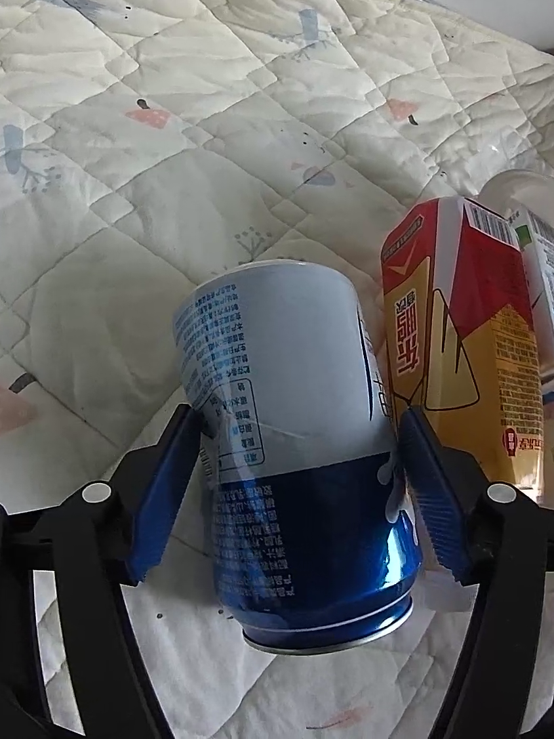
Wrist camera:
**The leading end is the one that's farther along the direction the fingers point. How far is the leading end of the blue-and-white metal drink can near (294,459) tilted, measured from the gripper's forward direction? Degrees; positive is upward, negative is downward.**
53

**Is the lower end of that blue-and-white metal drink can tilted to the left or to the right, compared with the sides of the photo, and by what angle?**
right by 10 degrees

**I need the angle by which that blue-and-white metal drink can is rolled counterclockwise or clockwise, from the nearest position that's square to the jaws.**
CCW by 12 degrees

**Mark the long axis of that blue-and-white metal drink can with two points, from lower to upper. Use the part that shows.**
(331,652) and (262,261)

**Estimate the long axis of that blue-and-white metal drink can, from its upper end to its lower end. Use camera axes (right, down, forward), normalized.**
(0.16, 0.96, -0.23)

